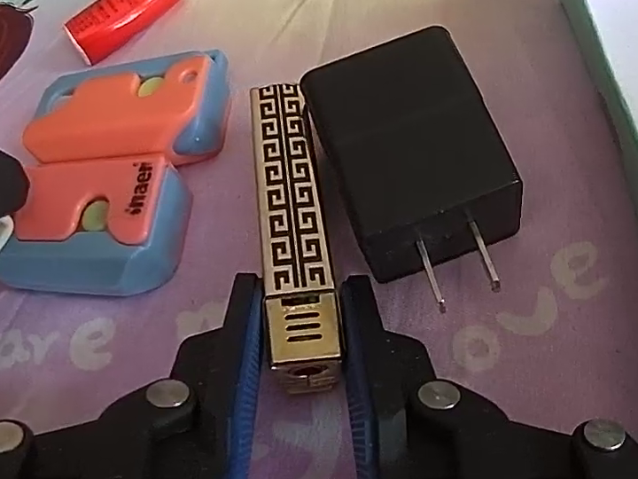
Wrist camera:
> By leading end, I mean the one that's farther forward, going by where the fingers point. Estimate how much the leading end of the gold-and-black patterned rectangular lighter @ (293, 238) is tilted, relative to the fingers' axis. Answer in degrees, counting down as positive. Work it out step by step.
Ends: upper (274, 85); lower (312, 391)
Axis, lower to upper (right, down, forward): (-0.13, -0.86, 0.49)
Fingers: (-0.04, -0.41, 0.91)
Result: -36
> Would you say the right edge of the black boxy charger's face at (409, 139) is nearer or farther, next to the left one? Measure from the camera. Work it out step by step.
Normal (right, down, forward): (-0.26, -0.38, -0.89)
Result: nearer
